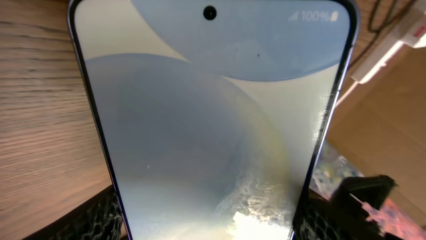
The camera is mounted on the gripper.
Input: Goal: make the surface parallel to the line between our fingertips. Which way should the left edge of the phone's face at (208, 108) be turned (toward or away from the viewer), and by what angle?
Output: turn it toward the viewer by 2 degrees
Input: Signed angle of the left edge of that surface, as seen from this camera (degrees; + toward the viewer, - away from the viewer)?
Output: -4
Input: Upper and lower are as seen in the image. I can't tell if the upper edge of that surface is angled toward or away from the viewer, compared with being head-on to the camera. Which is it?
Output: toward the viewer
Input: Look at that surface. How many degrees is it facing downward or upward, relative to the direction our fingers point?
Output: downward by 2 degrees
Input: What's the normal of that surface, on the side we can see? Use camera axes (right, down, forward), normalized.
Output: x=-0.04, y=0.47, z=-0.88
